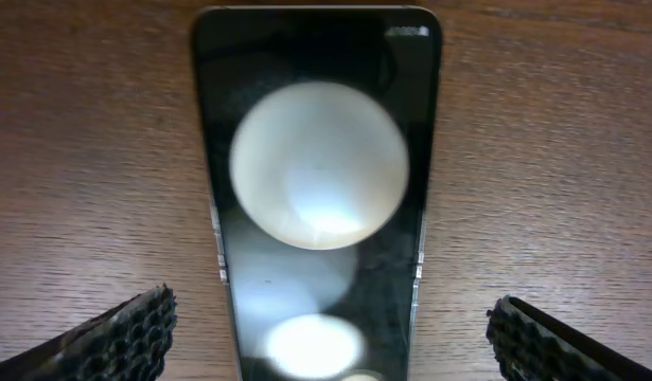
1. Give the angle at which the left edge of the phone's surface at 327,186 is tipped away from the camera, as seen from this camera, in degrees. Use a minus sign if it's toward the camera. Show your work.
Normal (right, down, forward): (-0.01, 0.35, -0.94)
Result: 1
